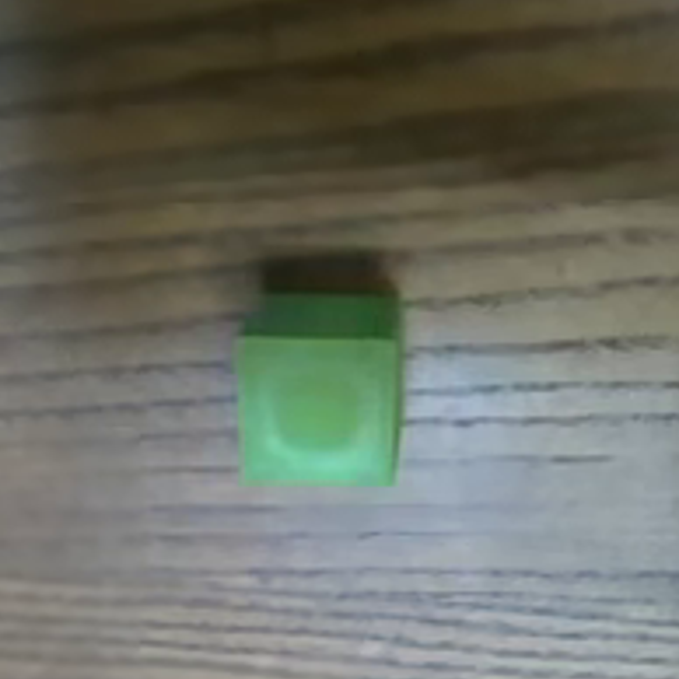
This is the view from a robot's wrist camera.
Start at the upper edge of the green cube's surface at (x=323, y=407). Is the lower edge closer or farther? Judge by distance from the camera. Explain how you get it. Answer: Normal (right, down, forward): (-0.10, 0.26, -0.96)
Result: Farther
